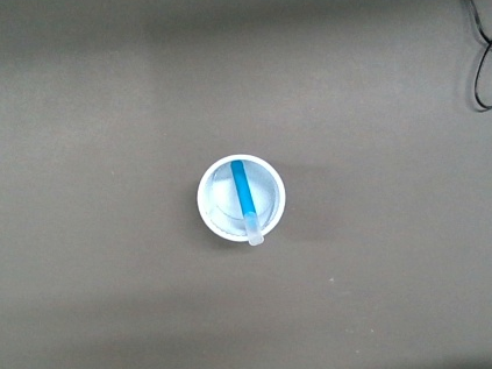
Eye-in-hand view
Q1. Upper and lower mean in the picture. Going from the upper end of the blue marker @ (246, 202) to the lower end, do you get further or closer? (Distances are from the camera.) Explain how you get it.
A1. Ends: lower (257, 245); upper (235, 160)
Axis, upper to lower (right, down, forward): (0.18, 0.66, -0.73)
Result: closer

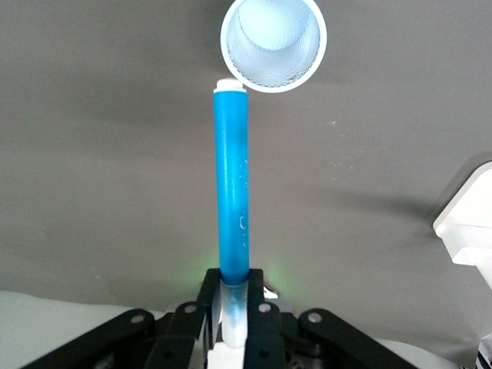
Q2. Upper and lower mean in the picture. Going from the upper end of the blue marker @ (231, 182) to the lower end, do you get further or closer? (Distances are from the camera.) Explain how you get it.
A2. Ends: lower (235, 285); upper (228, 78)
Axis, upper to lower (right, down, forward): (0.02, 0.97, 0.26)
Result: further

